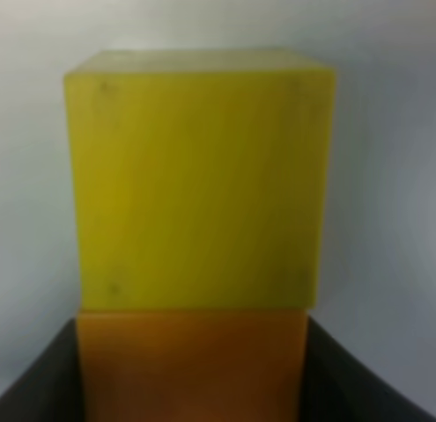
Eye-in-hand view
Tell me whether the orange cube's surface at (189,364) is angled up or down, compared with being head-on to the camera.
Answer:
down
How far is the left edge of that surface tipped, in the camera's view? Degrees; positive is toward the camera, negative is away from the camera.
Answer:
1
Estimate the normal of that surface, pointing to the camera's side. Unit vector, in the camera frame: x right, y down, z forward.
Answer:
(0.07, 0.36, -0.93)
